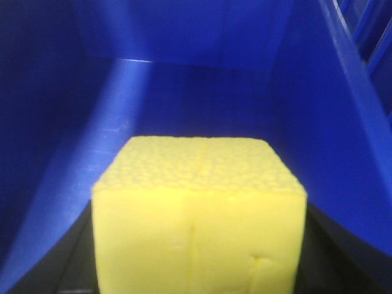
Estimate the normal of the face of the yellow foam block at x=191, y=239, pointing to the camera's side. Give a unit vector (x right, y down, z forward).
x=0.07, y=0.19, z=-0.98
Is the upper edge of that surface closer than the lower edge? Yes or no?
Yes.
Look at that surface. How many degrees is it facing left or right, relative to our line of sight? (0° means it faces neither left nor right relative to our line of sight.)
4 deg right.
